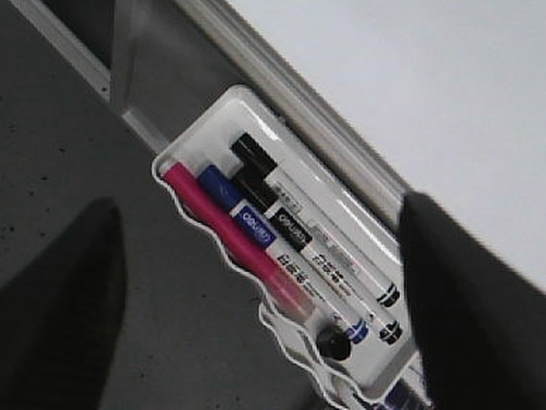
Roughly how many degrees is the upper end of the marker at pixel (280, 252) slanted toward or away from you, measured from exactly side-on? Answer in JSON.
{"direction": "toward", "degrees": 7}
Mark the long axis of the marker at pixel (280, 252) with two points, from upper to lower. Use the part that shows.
(202, 171) and (363, 338)
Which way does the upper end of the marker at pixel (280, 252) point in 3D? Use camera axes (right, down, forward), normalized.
[-0.71, -0.71, -0.07]
